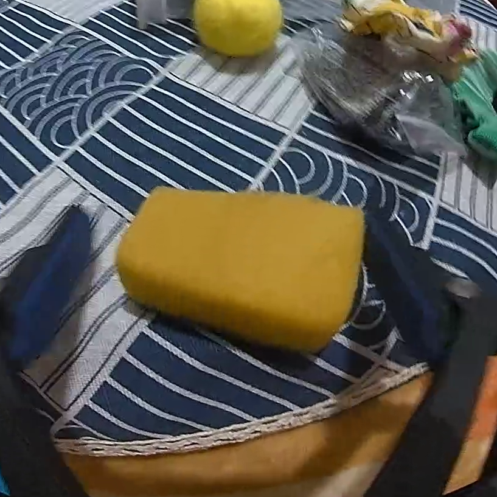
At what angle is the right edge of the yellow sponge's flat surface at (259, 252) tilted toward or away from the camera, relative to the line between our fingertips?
1 deg toward the camera
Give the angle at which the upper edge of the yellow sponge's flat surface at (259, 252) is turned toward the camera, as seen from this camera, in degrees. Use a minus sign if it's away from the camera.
-26
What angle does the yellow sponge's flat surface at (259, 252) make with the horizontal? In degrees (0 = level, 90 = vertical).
5 deg
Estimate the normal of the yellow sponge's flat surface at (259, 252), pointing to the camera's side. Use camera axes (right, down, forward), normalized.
[0.04, -0.45, -0.89]
